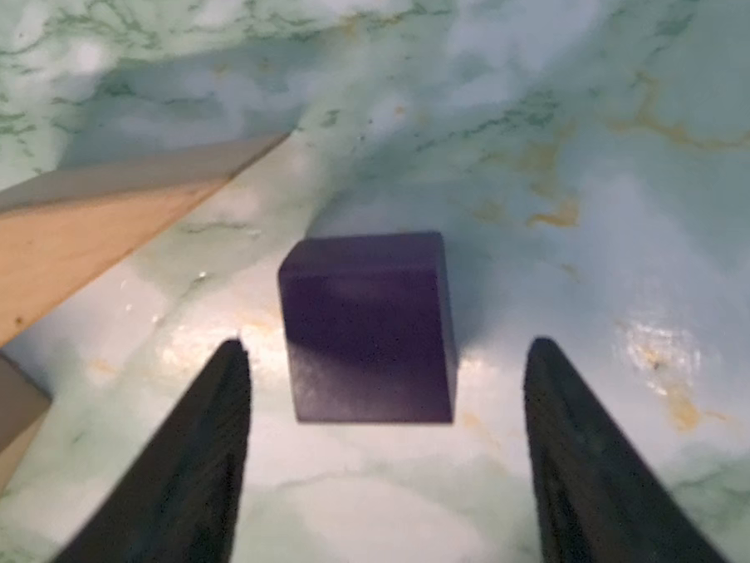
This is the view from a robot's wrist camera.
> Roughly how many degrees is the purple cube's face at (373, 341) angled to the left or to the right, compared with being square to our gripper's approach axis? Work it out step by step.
Normal (right, down, forward): [-0.14, 0.43, -0.89]
Fingers: [0.00, -0.74, 0.68]
Result: To the left by 9 deg
